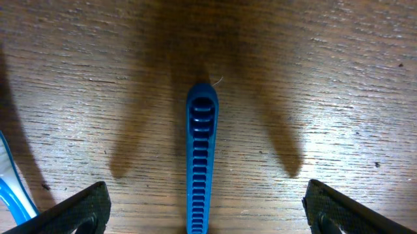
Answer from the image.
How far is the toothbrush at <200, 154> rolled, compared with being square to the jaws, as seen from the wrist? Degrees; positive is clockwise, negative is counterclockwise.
2
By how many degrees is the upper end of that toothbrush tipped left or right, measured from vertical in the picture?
1 degree right
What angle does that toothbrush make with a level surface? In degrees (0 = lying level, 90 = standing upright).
1 degree
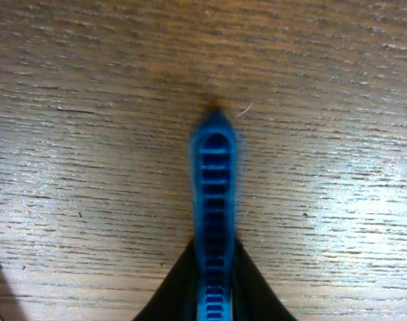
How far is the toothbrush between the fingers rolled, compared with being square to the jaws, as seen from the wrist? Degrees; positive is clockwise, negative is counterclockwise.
-1
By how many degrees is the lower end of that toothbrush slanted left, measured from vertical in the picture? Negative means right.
-1
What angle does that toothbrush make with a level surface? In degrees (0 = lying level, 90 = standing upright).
8 degrees
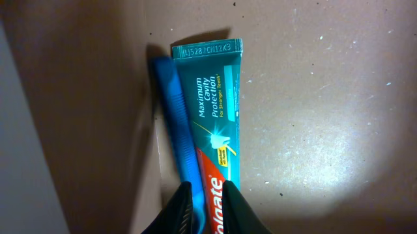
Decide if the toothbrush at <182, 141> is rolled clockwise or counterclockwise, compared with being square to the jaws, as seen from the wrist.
counterclockwise
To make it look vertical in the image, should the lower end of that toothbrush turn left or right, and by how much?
turn it 14 degrees left
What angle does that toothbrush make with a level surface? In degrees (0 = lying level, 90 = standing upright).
6 degrees
